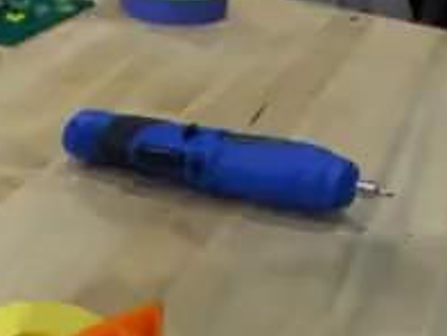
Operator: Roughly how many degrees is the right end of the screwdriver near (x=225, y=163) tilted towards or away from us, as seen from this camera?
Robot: towards us by 12°
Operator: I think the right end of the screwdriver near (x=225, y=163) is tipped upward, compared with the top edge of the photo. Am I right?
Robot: no
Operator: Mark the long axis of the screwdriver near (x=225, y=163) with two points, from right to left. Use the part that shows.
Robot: (x=388, y=197) and (x=64, y=129)
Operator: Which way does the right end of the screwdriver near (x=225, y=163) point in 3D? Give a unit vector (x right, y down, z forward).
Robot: x=0.96, y=0.21, z=-0.20
